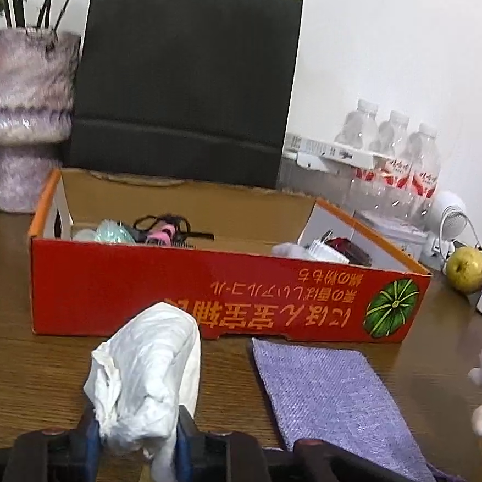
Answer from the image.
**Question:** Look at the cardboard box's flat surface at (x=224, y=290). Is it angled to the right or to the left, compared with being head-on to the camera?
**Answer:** Right

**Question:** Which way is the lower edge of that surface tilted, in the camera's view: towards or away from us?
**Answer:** Away

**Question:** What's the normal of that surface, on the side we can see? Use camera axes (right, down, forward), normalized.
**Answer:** x=0.31, y=0.41, z=-0.85

